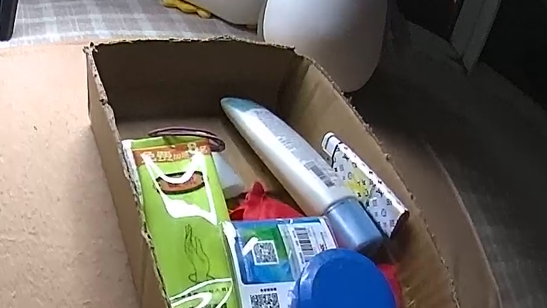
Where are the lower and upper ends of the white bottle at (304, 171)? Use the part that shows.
(373, 256) and (225, 95)
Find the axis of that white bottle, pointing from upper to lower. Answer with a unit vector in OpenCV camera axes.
x=0.61, y=0.59, z=-0.53
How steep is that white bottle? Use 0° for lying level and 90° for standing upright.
7°
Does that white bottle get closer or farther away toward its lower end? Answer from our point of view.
Closer
